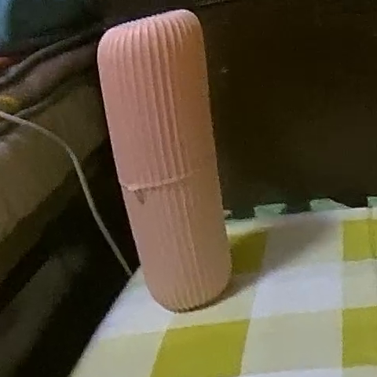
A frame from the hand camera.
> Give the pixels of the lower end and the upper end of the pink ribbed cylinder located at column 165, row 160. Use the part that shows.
column 195, row 306 and column 145, row 16
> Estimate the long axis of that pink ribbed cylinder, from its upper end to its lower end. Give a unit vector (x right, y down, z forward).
(0.20, 0.92, 0.35)
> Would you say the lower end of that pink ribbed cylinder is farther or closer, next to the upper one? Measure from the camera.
Farther
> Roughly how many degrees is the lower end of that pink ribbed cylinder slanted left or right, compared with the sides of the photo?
10 degrees right
